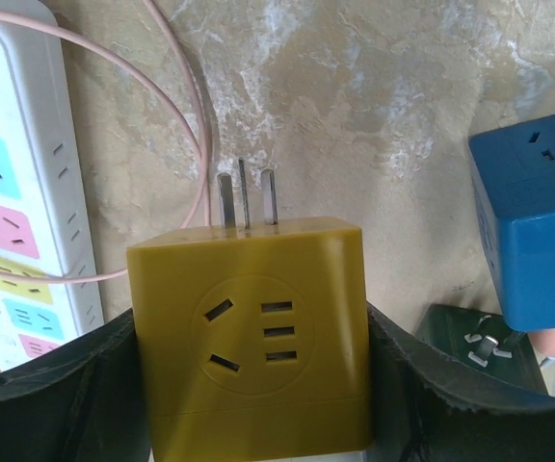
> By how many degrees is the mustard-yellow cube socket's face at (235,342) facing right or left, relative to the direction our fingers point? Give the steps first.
Normal (right, down, forward): (0.02, 0.08, -1.00)
Fingers: (0.01, -0.74, 0.67)
Result: Right by 2 degrees
